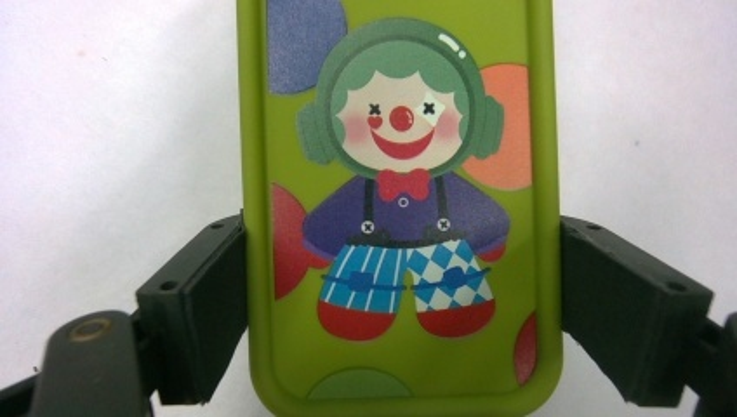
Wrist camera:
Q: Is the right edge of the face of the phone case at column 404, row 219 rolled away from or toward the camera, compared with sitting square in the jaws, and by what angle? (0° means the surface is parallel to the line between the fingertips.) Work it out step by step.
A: Normal (right, down, forward): x=0.01, y=0.02, z=-1.00
Line between the fingertips: x=1.00, y=0.01, z=0.00
Result: 1 deg away
